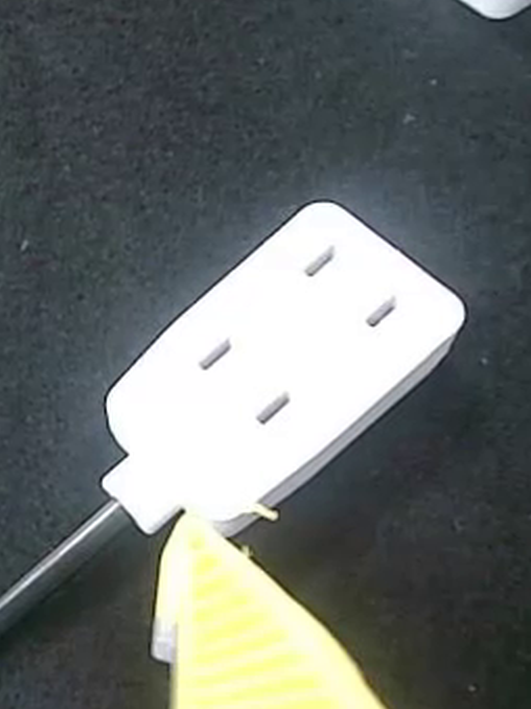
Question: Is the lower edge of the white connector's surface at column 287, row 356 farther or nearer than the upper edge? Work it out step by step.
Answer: Normal (right, down, forward): x=0.06, y=-0.31, z=-0.95
Result: nearer

